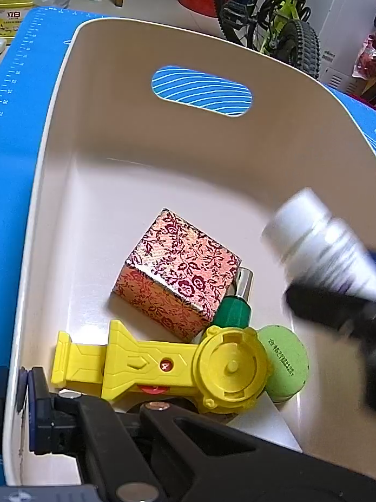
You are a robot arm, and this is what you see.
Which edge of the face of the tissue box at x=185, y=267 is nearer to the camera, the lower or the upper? Lower.
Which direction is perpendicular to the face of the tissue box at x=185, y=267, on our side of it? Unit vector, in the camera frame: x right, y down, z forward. x=0.35, y=-0.56, z=-0.75
